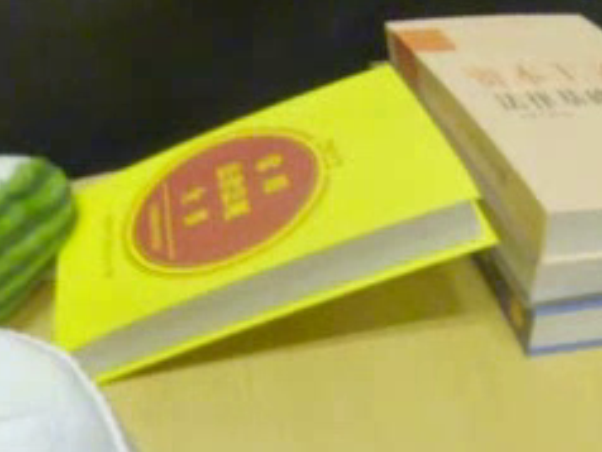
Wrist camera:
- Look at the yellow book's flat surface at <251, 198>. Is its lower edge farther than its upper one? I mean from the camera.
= no
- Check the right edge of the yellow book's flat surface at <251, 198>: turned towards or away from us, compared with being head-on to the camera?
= towards us
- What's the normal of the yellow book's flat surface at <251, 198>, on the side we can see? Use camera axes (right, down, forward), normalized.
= (-0.36, -0.67, -0.65)
